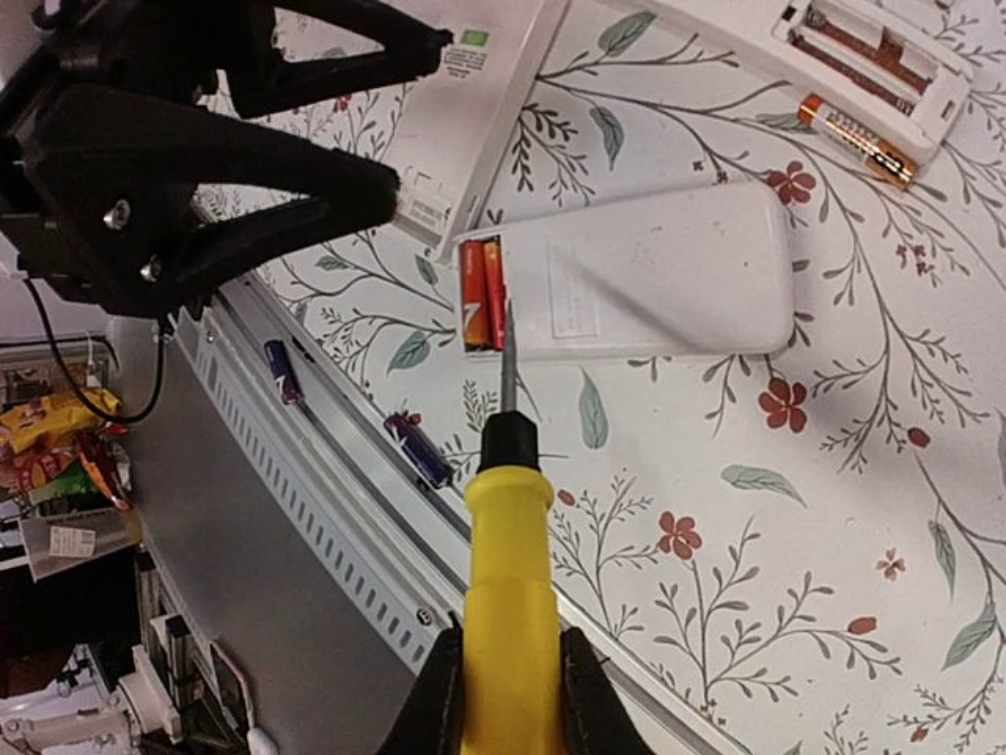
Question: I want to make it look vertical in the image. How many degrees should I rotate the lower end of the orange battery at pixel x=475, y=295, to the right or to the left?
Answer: Turn it to the left by 4 deg

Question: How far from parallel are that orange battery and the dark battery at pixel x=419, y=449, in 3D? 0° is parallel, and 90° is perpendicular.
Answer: 44 deg

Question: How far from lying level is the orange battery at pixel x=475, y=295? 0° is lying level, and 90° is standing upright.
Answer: 4 deg

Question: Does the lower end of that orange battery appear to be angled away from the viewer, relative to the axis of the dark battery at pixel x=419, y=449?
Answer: Yes

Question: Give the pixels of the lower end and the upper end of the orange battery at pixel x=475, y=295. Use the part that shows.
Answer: x=479, y=350 and x=472, y=241

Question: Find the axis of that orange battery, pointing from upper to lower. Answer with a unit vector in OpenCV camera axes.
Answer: [0.07, 1.00, -0.02]

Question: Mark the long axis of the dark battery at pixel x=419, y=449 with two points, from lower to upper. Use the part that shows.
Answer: x=446, y=485 and x=392, y=414

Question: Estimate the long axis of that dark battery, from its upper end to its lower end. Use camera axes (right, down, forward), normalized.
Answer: [0.62, 0.67, -0.41]

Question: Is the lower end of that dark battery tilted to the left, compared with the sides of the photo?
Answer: No

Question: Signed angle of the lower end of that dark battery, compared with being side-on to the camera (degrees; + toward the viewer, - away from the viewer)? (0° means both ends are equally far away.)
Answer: 24

